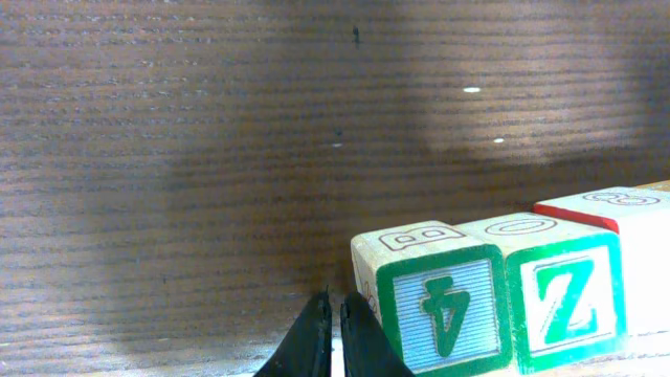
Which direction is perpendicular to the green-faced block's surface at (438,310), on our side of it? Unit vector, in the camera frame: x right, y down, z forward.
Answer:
[0.07, 0.03, -1.00]
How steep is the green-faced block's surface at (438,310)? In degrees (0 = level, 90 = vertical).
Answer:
5 degrees
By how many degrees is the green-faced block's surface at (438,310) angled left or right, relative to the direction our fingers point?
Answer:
4 degrees right
